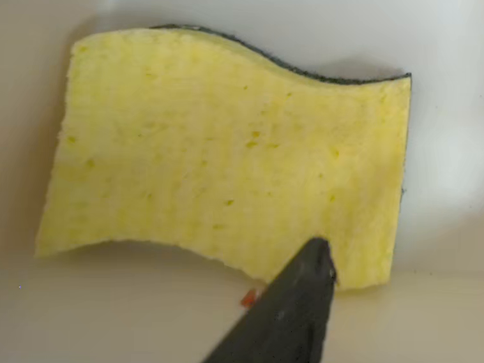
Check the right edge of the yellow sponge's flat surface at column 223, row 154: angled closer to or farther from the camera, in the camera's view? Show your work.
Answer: Normal (right, down, forward): x=-0.30, y=0.21, z=-0.93
Result: closer
